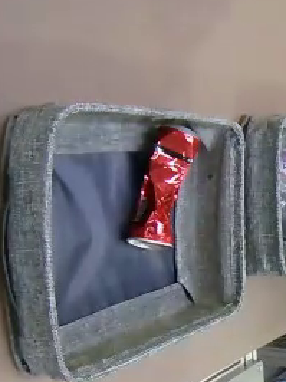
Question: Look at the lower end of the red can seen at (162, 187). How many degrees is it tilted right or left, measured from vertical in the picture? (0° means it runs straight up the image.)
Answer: 17° left

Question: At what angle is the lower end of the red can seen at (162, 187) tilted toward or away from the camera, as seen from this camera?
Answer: 10° toward

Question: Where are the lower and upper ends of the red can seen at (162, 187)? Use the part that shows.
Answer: (144, 248) and (182, 127)

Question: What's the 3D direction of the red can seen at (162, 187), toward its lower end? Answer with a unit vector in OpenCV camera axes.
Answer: [-0.28, 0.95, -0.16]

